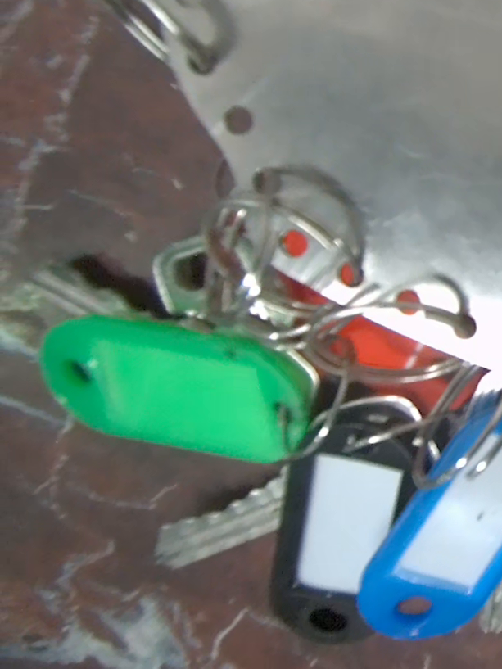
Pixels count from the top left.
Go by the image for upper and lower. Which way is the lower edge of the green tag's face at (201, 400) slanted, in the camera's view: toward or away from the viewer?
away from the viewer
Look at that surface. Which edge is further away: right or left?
the left edge
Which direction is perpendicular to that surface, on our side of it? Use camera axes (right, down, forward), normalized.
[-0.69, 0.40, -0.61]
